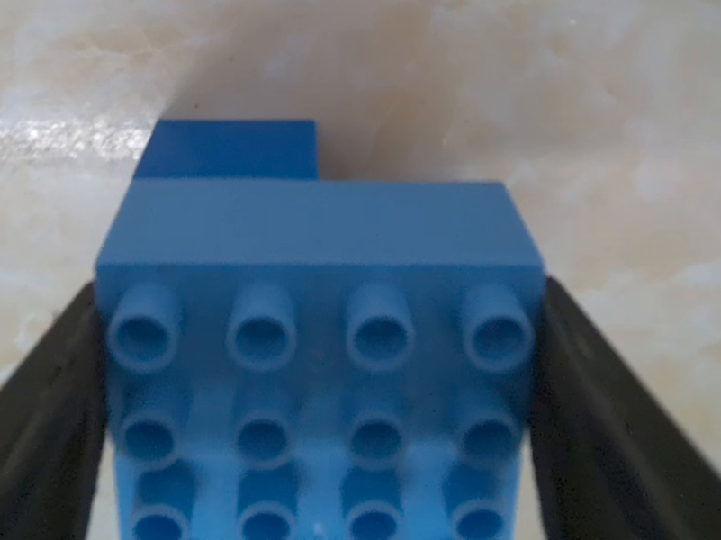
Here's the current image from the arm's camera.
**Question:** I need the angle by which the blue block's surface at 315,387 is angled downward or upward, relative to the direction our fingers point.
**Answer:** upward by 14°

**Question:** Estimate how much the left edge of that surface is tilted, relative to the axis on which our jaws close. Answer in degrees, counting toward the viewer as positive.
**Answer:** 2

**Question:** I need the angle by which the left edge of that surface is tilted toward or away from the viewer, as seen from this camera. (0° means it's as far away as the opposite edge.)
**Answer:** toward the viewer by 2°

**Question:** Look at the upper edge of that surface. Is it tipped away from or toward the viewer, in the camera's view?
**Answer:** toward the viewer

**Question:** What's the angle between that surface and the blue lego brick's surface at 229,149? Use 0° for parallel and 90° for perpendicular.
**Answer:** 78°

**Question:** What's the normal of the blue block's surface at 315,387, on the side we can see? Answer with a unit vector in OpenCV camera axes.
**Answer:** [0.09, 0.58, -0.81]

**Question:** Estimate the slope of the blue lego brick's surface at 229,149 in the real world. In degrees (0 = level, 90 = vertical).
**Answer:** 82°

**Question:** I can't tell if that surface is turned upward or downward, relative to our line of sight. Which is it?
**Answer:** upward

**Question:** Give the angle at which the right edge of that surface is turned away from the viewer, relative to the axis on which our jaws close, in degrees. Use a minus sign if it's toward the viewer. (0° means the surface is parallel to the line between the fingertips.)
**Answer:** 2

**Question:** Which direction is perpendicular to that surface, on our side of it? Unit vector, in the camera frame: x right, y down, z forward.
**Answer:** [0.08, -0.67, -0.73]

